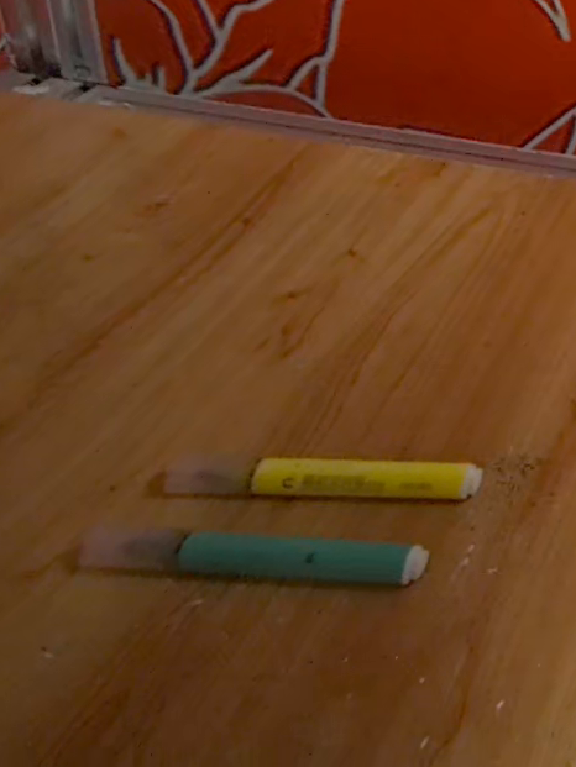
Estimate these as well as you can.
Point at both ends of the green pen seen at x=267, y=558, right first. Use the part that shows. x=426, y=567 and x=78, y=547
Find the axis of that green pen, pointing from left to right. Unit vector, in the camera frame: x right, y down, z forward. x=0.86, y=0.22, z=-0.46
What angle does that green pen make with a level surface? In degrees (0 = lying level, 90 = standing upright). 3 deg
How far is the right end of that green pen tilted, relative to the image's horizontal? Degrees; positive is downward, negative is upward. 3
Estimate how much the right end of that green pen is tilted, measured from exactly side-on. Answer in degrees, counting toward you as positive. 25
